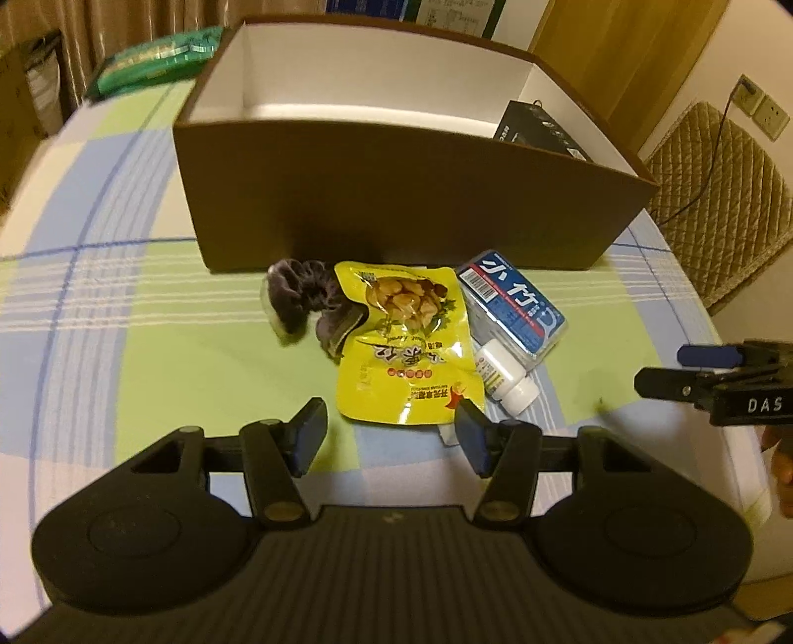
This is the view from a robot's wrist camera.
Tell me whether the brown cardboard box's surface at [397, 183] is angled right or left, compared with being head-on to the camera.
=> right
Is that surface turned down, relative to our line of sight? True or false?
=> true
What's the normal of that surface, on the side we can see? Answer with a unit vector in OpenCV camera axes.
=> [0.17, 0.88, -0.45]
